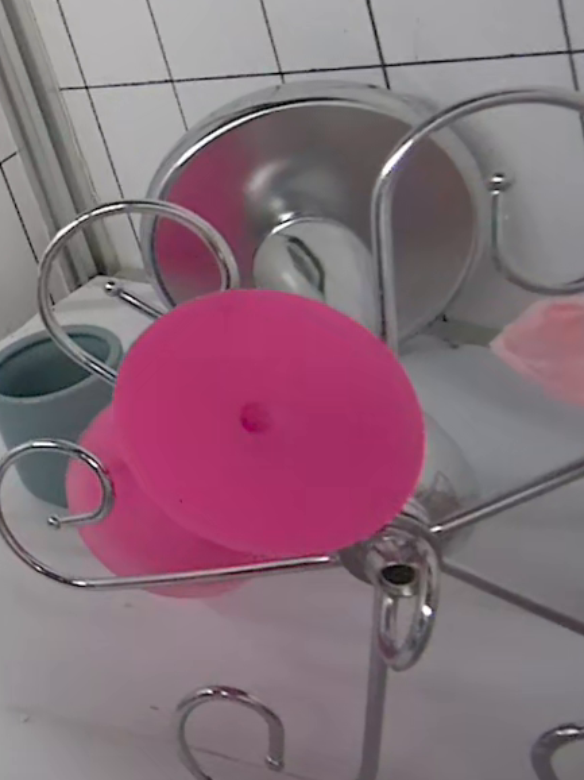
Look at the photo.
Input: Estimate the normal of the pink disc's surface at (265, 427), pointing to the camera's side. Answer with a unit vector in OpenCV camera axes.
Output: (0.11, -0.10, -0.99)
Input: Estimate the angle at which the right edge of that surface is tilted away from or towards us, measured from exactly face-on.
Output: 6° away from us.
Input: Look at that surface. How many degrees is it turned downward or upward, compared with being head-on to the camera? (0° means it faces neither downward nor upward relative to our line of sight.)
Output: 4° upward.
